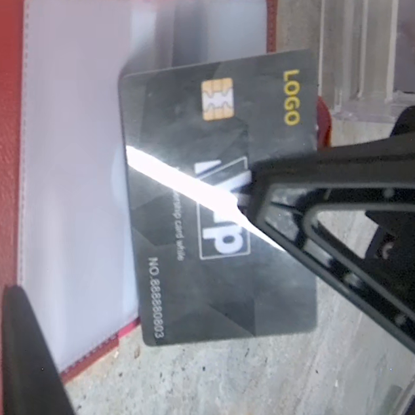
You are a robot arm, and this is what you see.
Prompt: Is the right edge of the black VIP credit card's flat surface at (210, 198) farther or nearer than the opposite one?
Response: Farther

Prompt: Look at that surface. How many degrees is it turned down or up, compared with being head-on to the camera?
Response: 28 deg down

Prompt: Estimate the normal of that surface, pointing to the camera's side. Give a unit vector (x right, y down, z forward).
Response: x=0.41, y=0.45, z=-0.79

